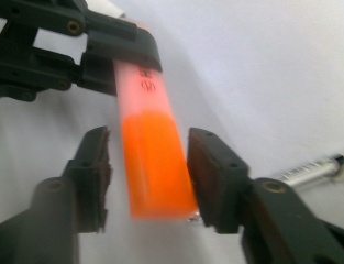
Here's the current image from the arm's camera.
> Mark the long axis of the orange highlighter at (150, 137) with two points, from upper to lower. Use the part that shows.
(134, 56) and (167, 221)
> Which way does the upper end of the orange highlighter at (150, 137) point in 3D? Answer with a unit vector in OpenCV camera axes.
x=-0.22, y=-0.89, z=0.41
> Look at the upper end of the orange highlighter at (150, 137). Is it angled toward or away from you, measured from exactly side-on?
Away.
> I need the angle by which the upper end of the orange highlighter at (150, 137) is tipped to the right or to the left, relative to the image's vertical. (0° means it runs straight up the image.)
Left by 11°.
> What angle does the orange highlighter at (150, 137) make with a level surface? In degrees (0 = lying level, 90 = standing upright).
6°.
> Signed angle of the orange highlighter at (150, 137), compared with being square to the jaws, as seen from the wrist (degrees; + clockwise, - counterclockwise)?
-11
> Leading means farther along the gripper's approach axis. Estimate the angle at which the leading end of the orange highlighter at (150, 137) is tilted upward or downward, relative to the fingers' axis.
Up by 45°.
